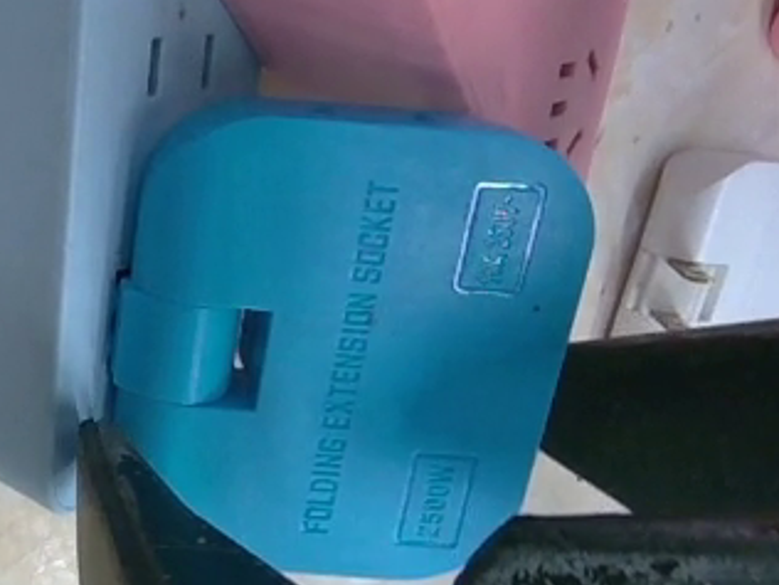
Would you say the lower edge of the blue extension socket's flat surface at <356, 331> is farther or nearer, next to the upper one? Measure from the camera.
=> Farther.
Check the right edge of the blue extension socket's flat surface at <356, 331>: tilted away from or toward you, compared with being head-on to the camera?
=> Away.
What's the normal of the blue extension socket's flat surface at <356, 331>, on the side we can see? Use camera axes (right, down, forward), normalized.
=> [0.33, 0.32, -0.89]
